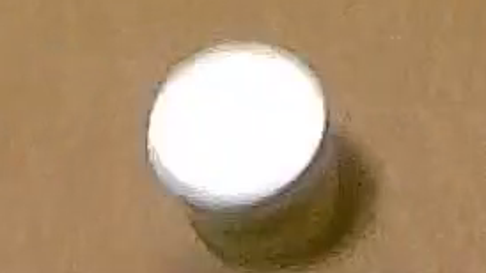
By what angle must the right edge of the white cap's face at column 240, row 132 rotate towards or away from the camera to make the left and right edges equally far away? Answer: Turn it away from the camera by 10 degrees.
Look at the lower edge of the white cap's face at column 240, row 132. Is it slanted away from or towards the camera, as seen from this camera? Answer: Towards.
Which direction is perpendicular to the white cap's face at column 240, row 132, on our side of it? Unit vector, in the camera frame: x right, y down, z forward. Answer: x=-0.15, y=-0.37, z=-0.92
